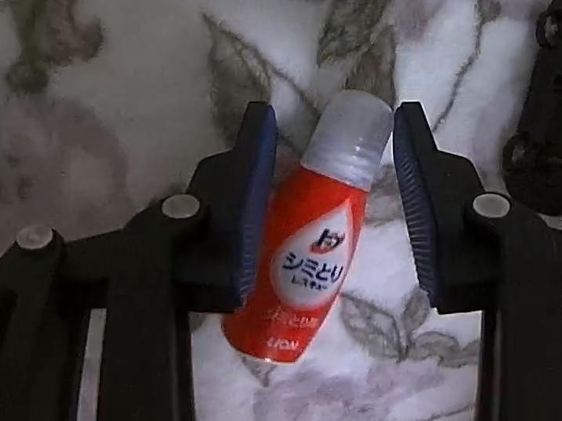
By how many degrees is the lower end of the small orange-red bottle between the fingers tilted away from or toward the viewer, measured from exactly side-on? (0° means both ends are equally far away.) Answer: away by 3°
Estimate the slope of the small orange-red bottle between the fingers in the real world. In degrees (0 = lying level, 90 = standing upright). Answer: 7°
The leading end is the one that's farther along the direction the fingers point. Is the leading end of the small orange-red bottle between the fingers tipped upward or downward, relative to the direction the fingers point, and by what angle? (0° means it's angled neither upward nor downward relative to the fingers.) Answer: up by 50°
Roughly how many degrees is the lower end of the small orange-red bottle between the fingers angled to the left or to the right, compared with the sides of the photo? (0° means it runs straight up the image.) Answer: left by 20°
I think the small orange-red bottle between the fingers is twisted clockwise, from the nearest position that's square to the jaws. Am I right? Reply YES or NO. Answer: YES
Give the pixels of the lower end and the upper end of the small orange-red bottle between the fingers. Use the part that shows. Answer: column 263, row 364 and column 364, row 90
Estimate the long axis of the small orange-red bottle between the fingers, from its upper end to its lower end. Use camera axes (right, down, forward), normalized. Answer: x=-0.35, y=0.94, z=0.04
